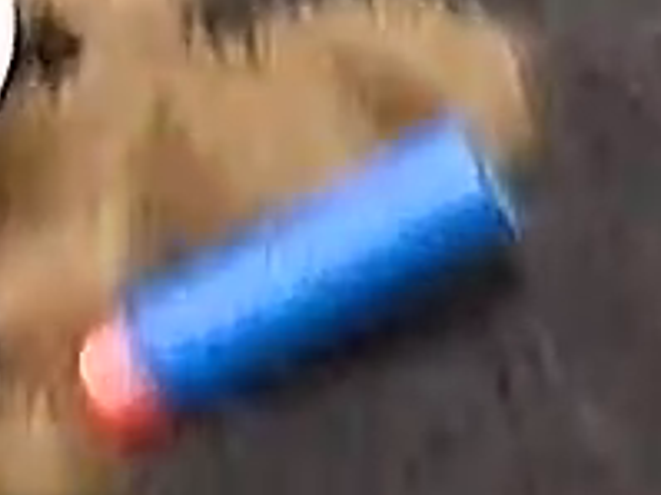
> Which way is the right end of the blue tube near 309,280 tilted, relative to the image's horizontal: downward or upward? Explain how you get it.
Ends: right 496,175; left 122,384
Result: Upward.
